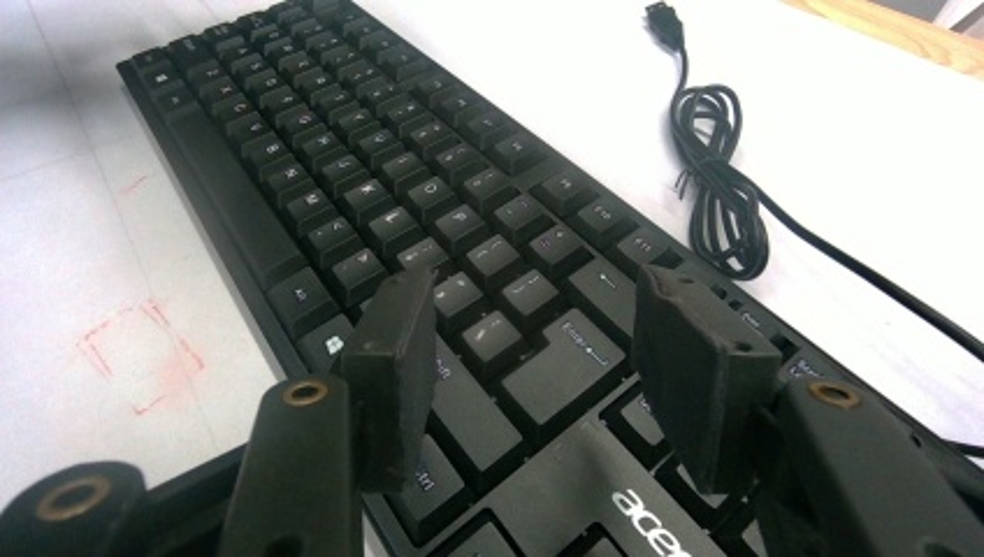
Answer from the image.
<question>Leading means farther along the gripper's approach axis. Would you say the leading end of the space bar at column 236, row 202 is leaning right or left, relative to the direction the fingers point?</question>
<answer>left</answer>
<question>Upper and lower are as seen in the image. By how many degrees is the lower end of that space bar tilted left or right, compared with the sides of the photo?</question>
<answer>33° right</answer>
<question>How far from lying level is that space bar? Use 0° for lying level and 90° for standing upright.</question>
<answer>1°</answer>
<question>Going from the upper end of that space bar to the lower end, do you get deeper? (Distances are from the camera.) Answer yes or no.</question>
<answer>no</answer>
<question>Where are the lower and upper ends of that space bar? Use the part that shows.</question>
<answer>column 286, row 278 and column 180, row 116</answer>
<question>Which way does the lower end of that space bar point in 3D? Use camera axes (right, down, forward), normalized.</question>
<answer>x=0.61, y=0.62, z=-0.50</answer>
